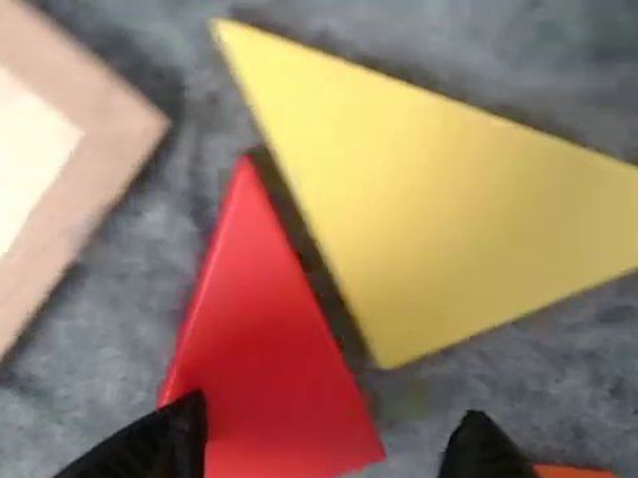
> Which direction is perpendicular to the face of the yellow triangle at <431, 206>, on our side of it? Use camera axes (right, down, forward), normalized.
x=0.16, y=0.28, z=-0.95
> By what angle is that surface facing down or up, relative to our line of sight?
15 deg down
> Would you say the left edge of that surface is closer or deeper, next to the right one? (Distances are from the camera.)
closer
